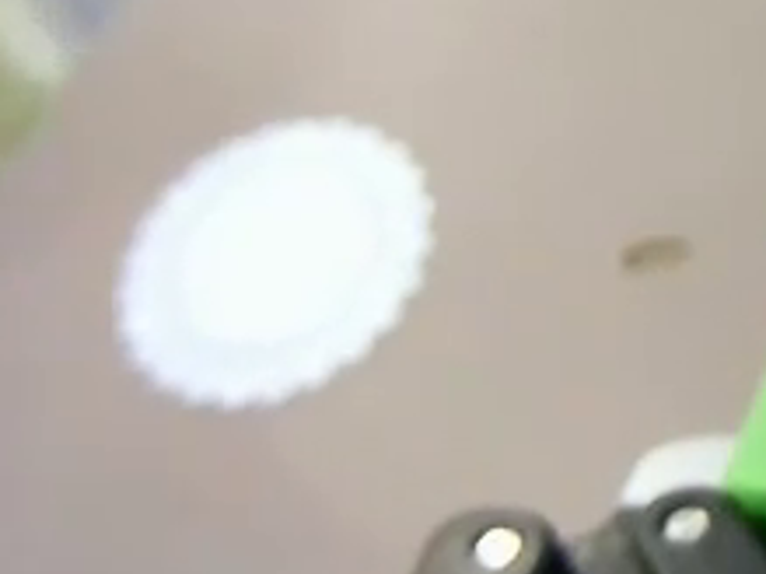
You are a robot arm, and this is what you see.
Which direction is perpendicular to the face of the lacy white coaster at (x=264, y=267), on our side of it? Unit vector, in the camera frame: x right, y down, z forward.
x=-0.39, y=-0.61, z=-0.69
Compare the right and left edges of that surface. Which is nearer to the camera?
right
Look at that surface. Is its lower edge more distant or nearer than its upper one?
nearer
